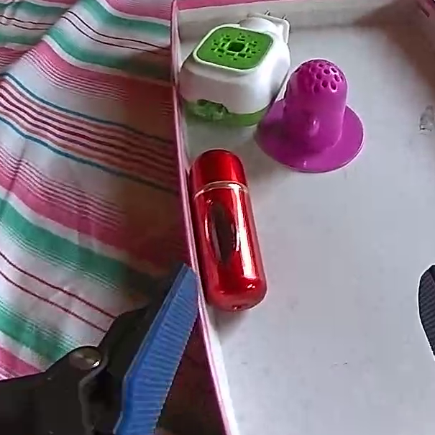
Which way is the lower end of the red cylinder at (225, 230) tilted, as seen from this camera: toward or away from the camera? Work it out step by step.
Ends: lower (241, 310); upper (211, 149)
Axis, upper to lower (right, down, forward): (0.15, 0.87, -0.47)
Result: Toward
